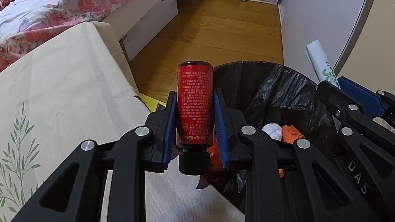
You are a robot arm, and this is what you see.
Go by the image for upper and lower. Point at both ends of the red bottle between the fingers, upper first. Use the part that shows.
(197, 61) and (193, 175)
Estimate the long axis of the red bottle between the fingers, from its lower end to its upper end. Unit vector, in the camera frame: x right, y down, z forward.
(0.03, -1.00, 0.09)
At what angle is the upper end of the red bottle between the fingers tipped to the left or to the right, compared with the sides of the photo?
2° to the right.
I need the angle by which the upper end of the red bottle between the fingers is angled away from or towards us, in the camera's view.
3° away from us.
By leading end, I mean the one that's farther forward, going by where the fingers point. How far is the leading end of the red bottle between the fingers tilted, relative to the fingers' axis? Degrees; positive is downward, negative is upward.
-51
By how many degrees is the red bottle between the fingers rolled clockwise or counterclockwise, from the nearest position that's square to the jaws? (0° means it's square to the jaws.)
2° clockwise.
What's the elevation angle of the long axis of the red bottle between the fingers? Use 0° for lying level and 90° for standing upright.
24°.
